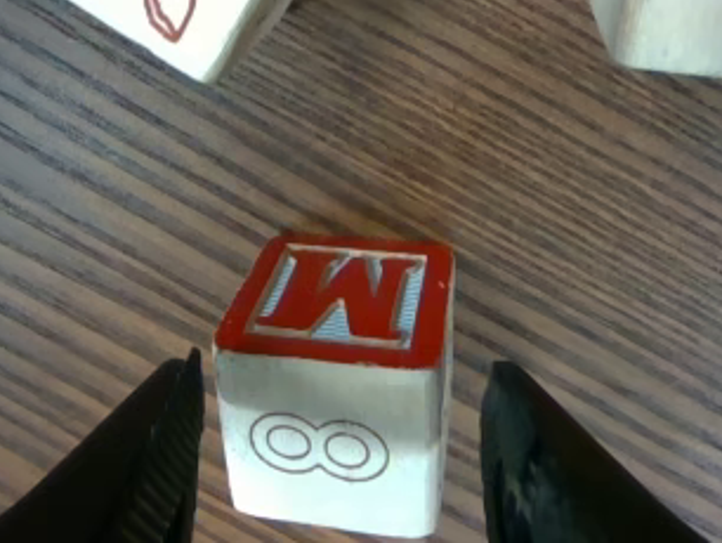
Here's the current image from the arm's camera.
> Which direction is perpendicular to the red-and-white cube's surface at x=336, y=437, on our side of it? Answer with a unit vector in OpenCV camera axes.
x=-0.18, y=0.53, z=-0.83
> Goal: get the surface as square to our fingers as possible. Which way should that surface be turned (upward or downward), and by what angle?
Turn it 3° downward
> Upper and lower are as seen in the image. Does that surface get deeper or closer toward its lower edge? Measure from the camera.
Deeper
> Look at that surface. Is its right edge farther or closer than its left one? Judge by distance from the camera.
Closer
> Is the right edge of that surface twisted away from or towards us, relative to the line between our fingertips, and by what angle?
11° towards us
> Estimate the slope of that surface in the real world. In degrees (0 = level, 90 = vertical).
1°
